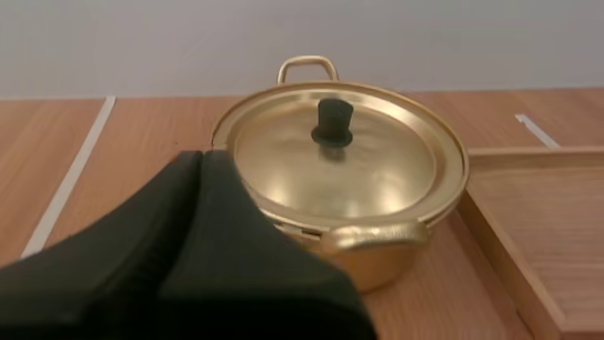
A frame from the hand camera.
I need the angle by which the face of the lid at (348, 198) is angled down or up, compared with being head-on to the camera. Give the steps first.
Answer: Normal (right, down, forward): x=0.02, y=-0.77, z=-0.64
Result: 47° up
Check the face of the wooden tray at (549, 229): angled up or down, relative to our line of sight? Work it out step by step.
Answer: Normal (right, down, forward): x=0.04, y=-0.78, z=-0.62
Result: up
